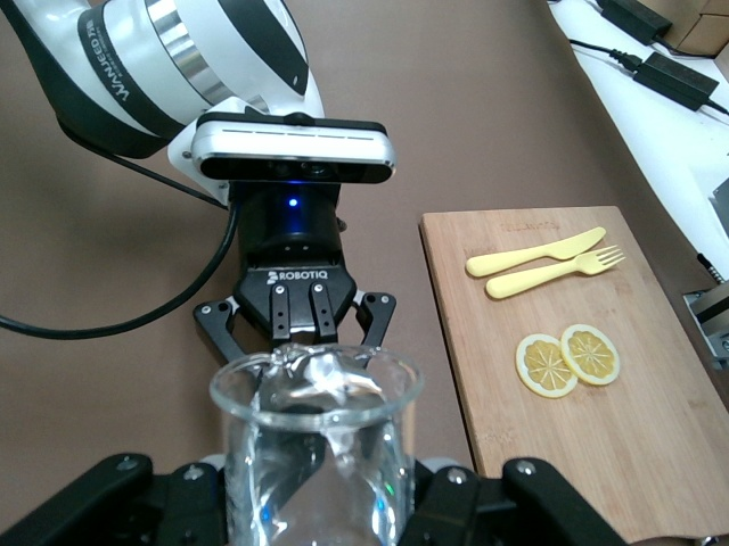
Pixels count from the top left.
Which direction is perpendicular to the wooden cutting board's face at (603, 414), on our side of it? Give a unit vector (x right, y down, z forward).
[0.10, -0.50, -0.86]
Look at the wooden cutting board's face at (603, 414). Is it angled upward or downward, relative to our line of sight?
up
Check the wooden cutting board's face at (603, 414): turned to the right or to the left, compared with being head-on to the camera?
right
